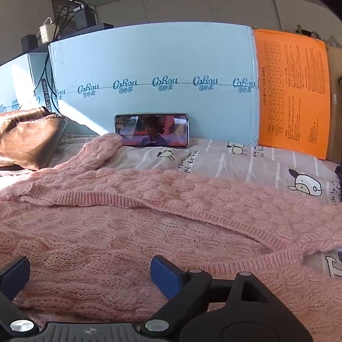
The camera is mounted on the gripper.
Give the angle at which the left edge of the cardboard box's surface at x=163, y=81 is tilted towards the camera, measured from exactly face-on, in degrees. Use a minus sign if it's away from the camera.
-4
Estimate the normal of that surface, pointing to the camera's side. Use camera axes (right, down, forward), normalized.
[-0.07, 0.35, -0.93]
